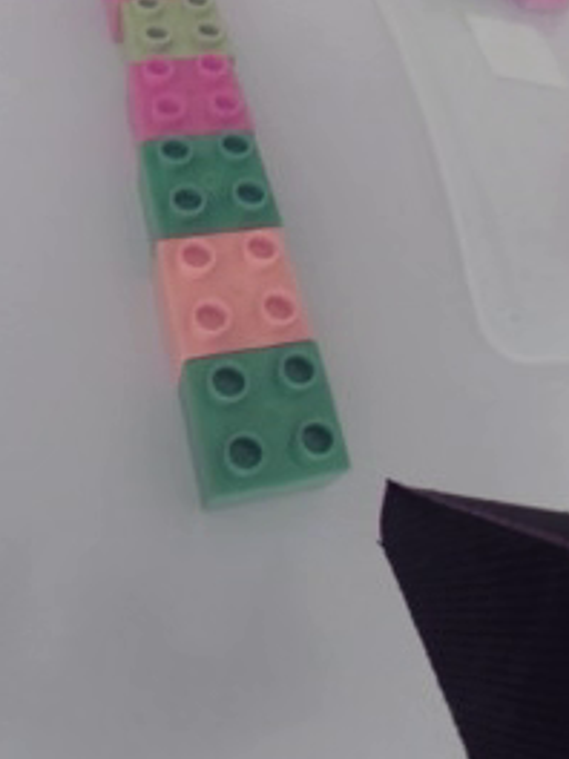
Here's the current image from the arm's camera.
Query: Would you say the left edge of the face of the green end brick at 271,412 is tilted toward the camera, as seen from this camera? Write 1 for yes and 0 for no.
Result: 1
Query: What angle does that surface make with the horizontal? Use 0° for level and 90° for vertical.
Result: 3 degrees.
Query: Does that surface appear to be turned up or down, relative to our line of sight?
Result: Up.
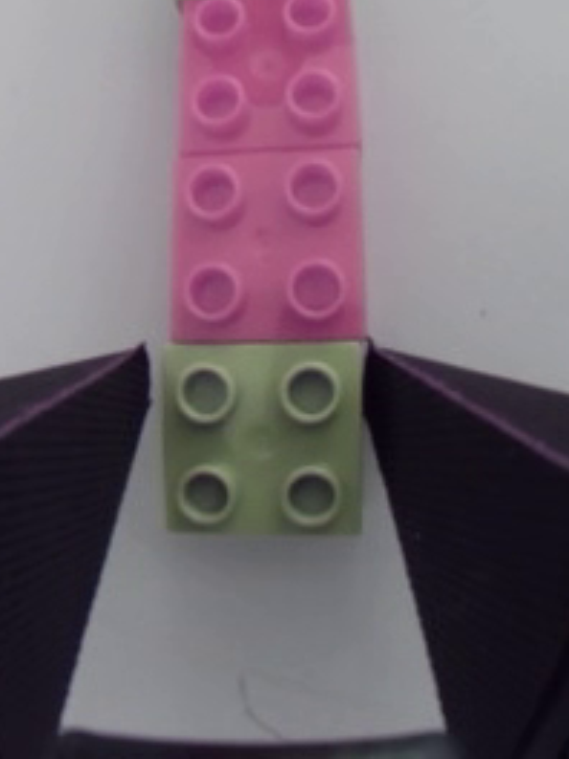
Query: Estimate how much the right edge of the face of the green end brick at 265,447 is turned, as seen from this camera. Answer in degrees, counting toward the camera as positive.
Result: 7
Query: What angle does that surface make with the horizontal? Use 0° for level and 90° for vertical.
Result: 4 degrees.
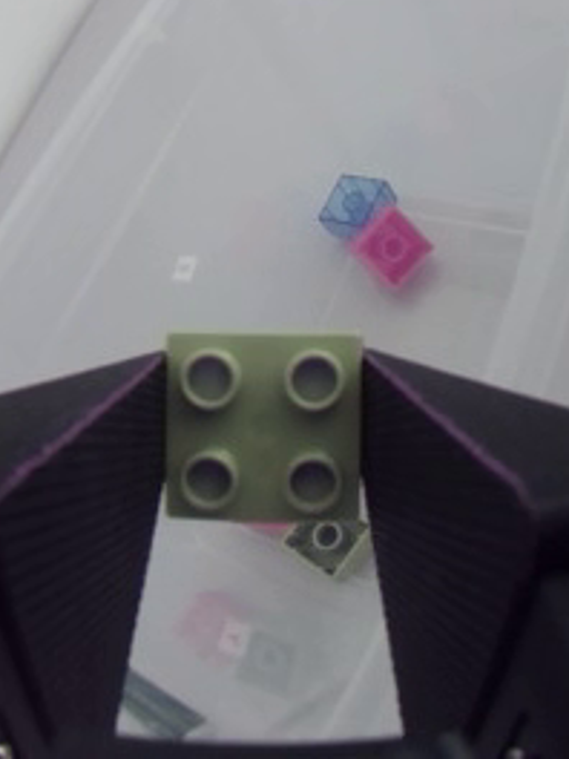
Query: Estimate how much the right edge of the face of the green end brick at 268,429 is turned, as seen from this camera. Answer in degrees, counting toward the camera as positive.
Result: 2
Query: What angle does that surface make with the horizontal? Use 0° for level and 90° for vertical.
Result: 37 degrees.
